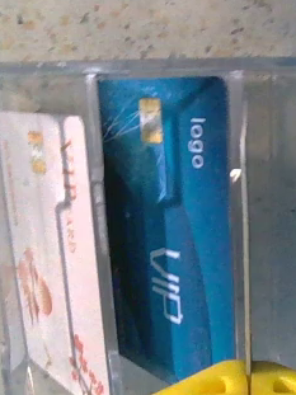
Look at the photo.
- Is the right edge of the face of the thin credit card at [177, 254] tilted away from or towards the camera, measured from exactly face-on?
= Towards
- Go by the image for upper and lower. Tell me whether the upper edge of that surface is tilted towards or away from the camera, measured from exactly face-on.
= Towards
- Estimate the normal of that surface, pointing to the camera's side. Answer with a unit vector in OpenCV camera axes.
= (-0.53, 0.28, -0.80)
